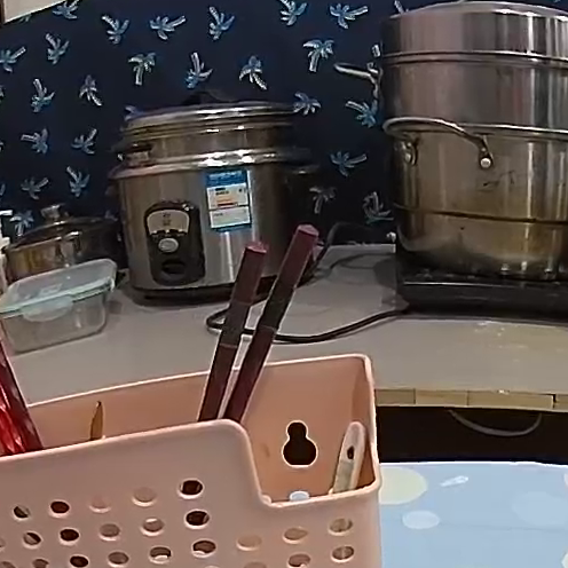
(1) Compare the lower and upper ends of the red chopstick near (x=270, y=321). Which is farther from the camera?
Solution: Lower.
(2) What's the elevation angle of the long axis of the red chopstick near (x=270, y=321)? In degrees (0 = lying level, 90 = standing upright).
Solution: 63 degrees.
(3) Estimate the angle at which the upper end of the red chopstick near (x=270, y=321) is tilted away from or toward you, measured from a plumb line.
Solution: Toward by 5 degrees.
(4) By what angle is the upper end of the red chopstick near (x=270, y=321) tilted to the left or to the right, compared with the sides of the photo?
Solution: Right by 22 degrees.
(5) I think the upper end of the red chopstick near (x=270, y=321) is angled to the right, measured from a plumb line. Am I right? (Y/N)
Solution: Y
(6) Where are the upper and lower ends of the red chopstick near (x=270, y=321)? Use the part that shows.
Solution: (x=311, y=225) and (x=231, y=420)
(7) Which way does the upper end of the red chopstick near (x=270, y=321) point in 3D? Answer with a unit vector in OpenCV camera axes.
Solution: x=0.35, y=-0.90, z=-0.25
